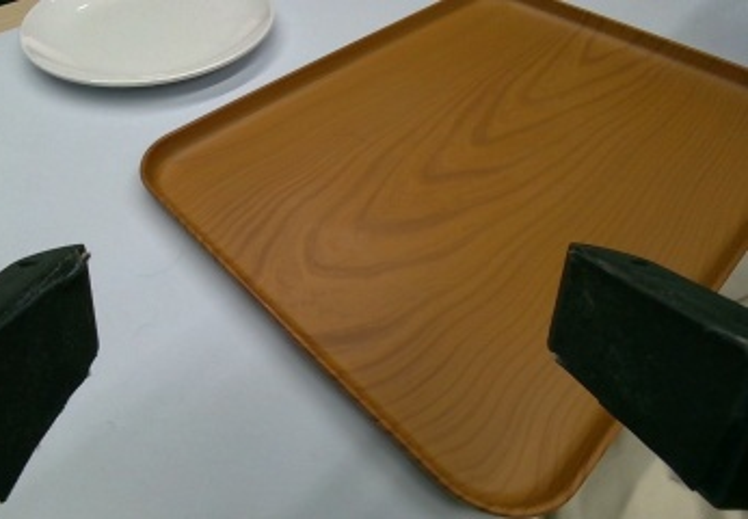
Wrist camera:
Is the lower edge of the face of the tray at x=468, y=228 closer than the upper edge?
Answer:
Yes
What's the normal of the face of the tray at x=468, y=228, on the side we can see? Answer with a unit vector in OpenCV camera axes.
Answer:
x=0.14, y=-0.60, z=-0.79
